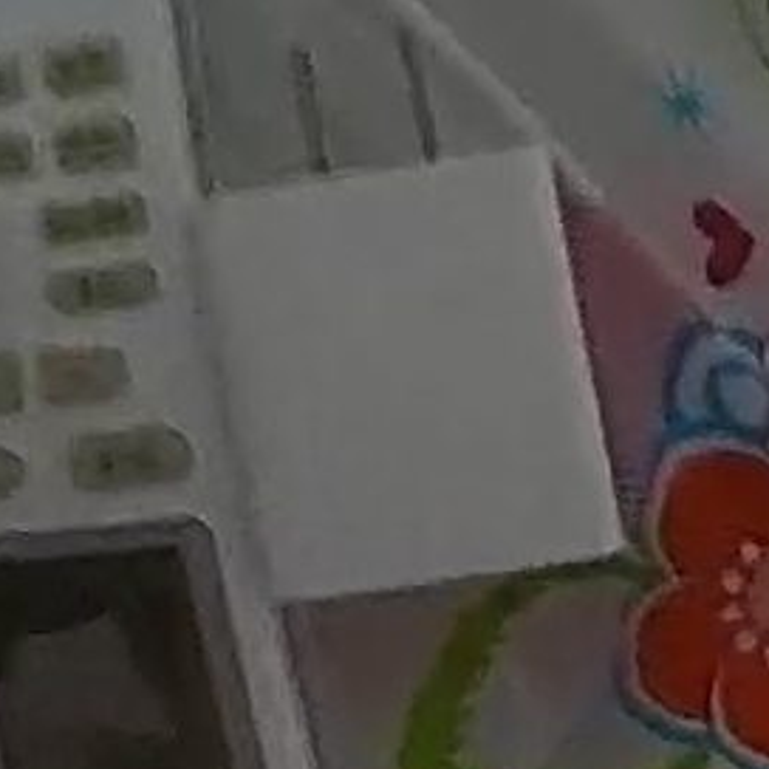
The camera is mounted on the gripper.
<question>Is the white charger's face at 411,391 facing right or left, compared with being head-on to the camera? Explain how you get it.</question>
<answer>Normal (right, down, forward): (-0.18, 0.09, -0.98)
Result: Left.</answer>
